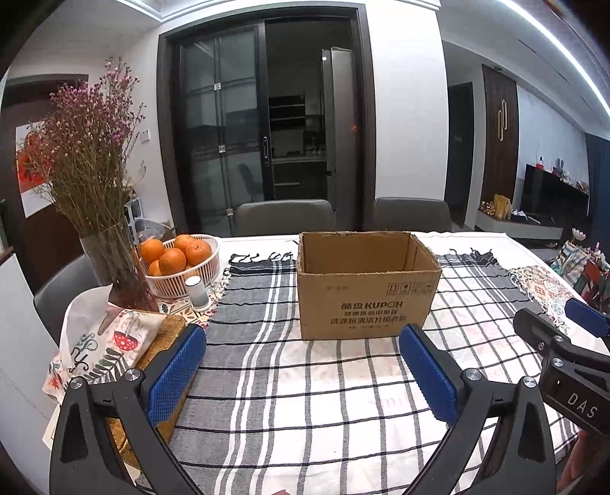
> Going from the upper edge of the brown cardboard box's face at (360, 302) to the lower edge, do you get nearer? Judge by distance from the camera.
No.
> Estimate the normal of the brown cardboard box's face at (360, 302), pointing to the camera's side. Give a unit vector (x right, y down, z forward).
(-0.05, 0.48, -0.88)
